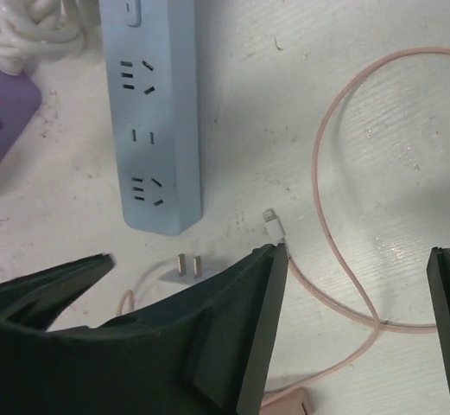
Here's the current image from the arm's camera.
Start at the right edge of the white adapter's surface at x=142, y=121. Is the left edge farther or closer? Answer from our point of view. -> Farther
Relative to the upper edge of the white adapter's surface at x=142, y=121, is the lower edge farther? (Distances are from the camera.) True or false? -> True
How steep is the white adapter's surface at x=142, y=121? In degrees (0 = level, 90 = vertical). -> 7°
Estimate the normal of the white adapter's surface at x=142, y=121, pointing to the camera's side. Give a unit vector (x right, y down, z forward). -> (-0.50, 0.32, -0.81)
